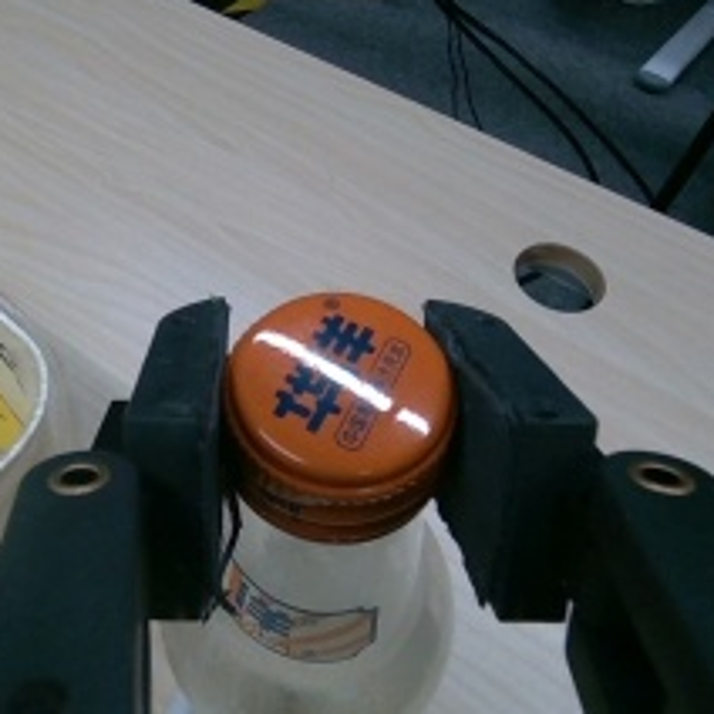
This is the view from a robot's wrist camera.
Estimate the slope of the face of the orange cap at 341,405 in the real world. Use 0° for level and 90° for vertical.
4°.

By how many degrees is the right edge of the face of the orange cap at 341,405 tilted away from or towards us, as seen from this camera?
6° away from us.

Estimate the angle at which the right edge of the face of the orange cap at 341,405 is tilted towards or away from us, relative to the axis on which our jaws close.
0°.

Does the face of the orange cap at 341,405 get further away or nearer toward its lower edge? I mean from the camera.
Nearer.

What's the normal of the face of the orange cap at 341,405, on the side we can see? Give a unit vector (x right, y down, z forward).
x=0.11, y=-0.60, z=-0.79

